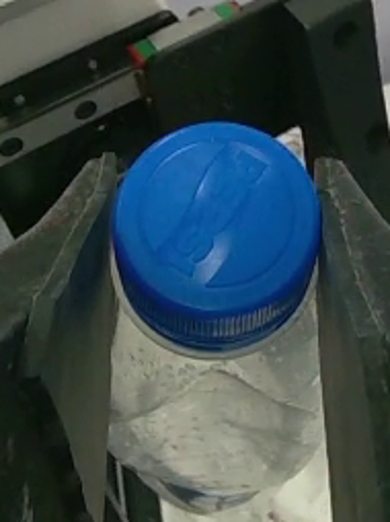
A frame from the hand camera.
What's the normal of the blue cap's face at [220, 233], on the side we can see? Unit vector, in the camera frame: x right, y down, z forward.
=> x=-0.09, y=-0.38, z=-0.92
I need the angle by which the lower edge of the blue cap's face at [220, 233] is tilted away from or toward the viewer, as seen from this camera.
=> Toward by 24°
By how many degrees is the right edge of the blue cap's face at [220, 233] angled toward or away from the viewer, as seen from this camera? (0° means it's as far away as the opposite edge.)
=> Toward by 4°
